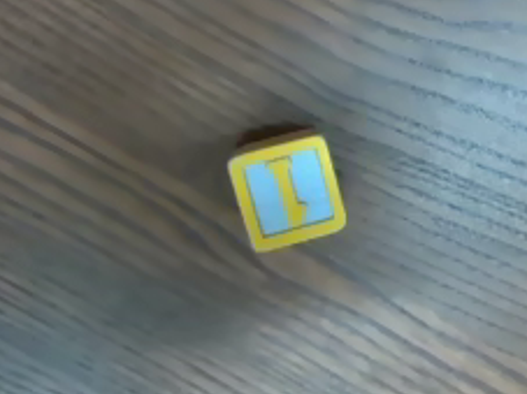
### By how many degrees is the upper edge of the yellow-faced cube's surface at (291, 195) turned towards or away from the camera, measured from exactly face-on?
Towards the camera by 10°.

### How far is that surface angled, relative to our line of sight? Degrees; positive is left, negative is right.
0

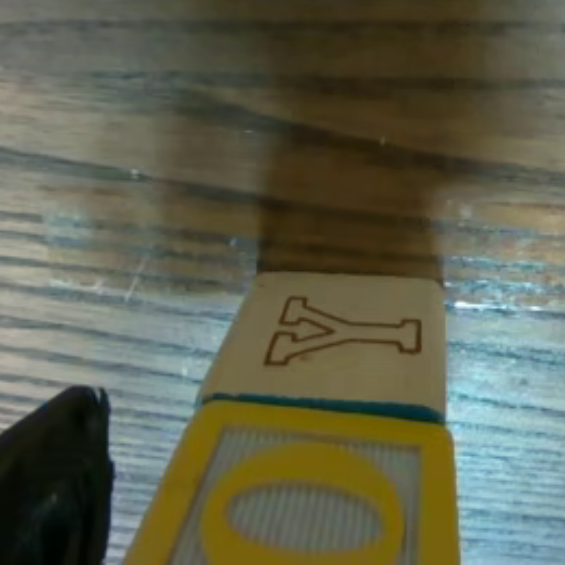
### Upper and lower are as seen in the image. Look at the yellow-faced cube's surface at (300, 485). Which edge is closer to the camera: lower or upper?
The lower edge.

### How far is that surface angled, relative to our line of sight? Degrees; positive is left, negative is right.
2

